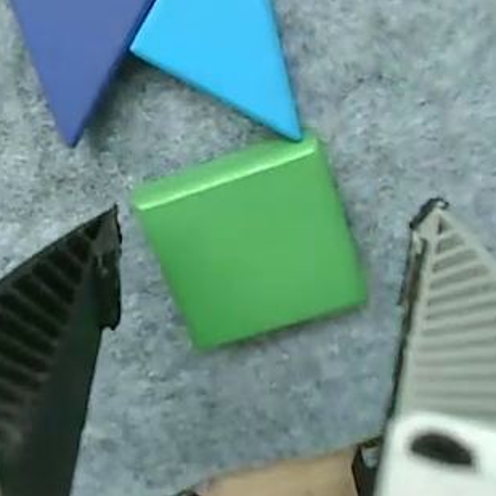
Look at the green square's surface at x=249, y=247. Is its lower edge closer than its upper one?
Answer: No.
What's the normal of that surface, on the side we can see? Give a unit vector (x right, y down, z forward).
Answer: [0.07, 0.51, -0.86]
